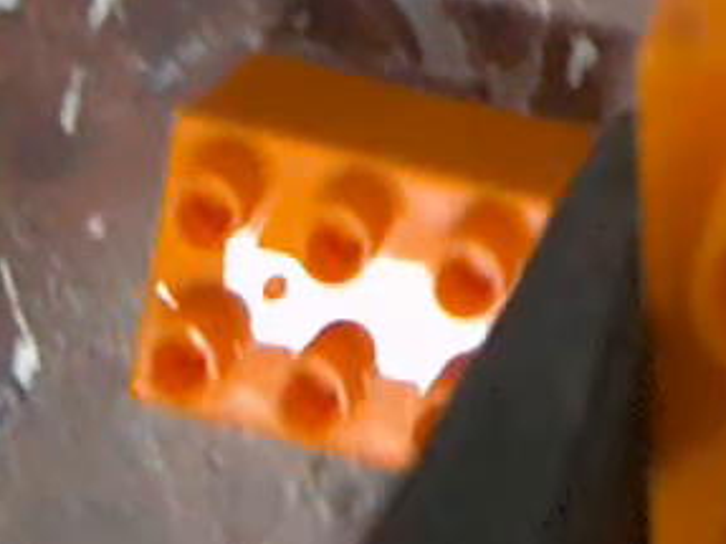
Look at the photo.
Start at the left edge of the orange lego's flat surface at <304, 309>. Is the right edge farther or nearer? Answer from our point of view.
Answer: Nearer
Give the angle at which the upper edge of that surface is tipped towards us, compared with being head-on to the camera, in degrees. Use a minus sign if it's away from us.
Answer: 25
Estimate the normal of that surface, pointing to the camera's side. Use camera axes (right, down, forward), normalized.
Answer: [-0.39, 0.38, -0.84]
